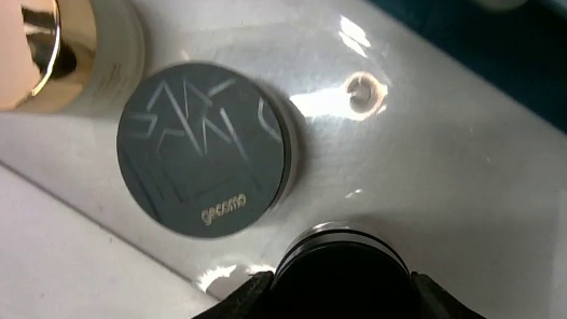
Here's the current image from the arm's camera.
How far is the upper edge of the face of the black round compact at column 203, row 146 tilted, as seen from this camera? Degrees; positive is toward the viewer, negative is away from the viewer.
1
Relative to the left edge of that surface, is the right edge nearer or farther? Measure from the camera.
Nearer.
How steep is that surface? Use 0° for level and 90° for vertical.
1°.
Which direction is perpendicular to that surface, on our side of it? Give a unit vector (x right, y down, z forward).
[-0.19, 0.03, -0.98]
